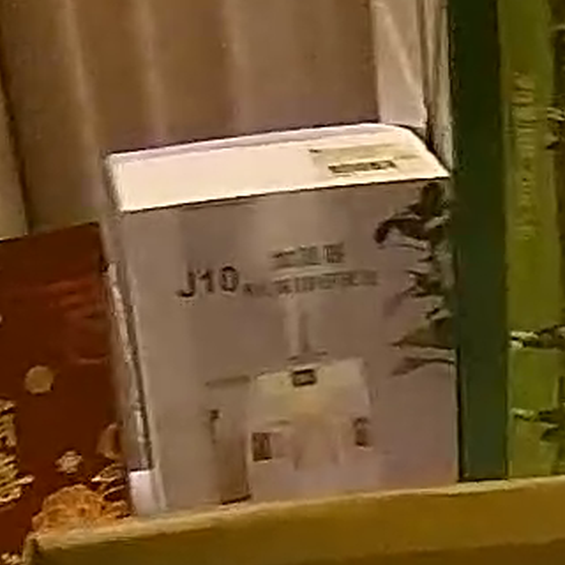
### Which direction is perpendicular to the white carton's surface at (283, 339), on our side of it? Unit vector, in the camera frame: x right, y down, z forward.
x=0.18, y=0.26, z=-0.95

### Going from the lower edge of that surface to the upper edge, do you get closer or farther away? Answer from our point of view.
closer

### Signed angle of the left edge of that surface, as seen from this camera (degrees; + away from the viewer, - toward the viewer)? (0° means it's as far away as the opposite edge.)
-11

